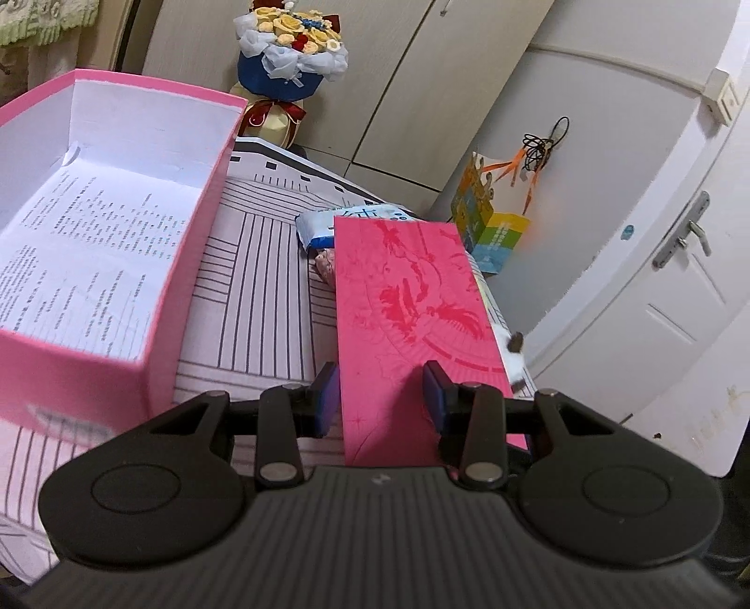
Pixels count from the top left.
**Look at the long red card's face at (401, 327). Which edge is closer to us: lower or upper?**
Lower.

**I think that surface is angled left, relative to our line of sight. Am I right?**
No.

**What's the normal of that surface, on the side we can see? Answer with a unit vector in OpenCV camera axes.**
x=0.14, y=-0.61, z=-0.78

